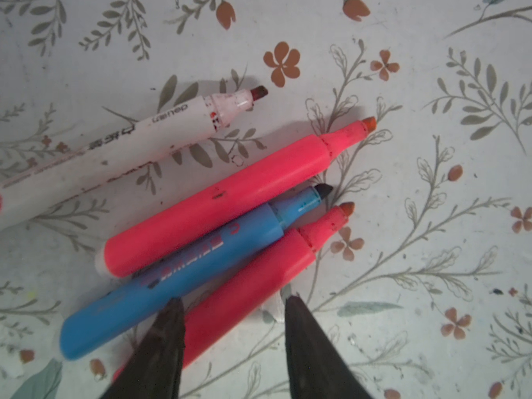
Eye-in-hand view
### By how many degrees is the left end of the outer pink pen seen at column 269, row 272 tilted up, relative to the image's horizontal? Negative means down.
-39

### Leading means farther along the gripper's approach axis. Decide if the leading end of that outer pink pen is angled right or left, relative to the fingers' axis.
Right

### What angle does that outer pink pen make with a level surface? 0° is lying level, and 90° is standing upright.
1 degree

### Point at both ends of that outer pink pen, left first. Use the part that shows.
column 175, row 348 and column 353, row 203

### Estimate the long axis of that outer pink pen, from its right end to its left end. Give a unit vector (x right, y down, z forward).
[-0.80, 0.60, -0.04]

